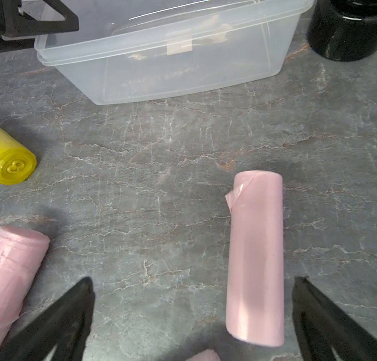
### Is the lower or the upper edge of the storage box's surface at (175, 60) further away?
the lower edge

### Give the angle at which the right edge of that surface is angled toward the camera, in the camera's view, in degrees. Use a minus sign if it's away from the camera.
-3

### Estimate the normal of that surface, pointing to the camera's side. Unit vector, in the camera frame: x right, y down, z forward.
[0.07, 0.96, -0.26]

